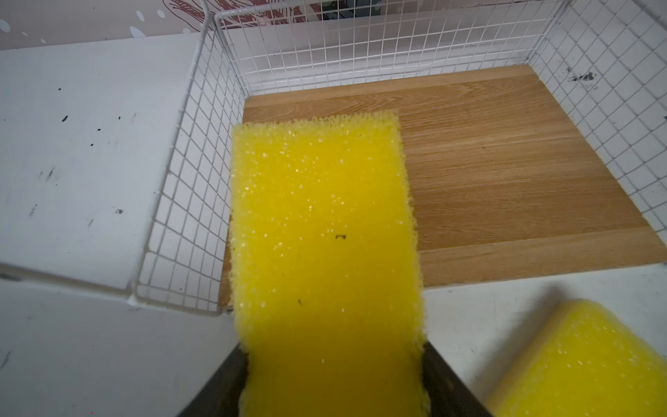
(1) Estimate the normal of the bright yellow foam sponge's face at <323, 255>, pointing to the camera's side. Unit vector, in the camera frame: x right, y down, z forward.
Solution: [0.04, -0.19, -0.98]
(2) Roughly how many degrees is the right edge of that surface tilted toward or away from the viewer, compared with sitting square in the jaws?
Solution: Away from the viewer by 2°.
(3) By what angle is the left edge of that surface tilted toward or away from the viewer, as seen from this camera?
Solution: 0°.
